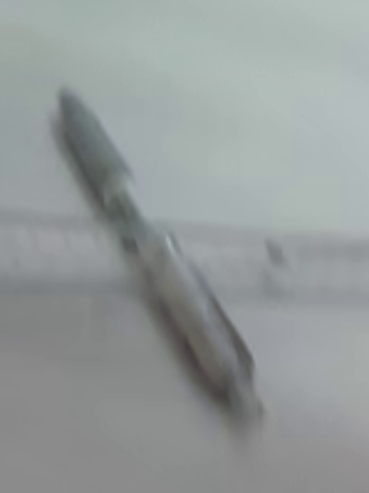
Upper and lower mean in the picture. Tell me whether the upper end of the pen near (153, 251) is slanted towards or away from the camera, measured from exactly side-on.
away

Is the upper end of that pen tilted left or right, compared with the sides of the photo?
left

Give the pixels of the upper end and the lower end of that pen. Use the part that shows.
(56, 97) and (257, 416)

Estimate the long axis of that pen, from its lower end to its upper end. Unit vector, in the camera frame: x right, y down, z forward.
[-0.39, -0.58, 0.72]

